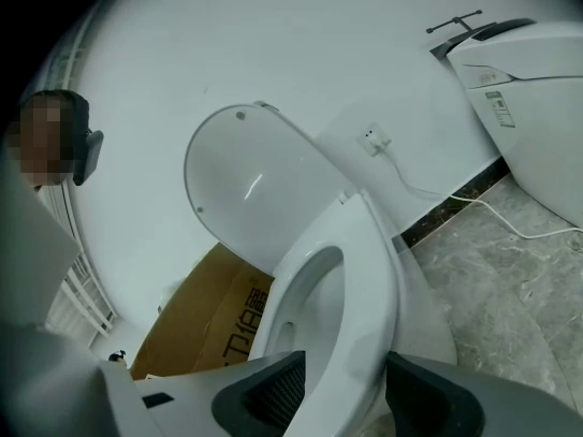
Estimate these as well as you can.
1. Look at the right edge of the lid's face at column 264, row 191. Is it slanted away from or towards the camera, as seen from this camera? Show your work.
Normal (right, down, forward): x=-0.33, y=0.33, z=-0.88
Result: towards the camera
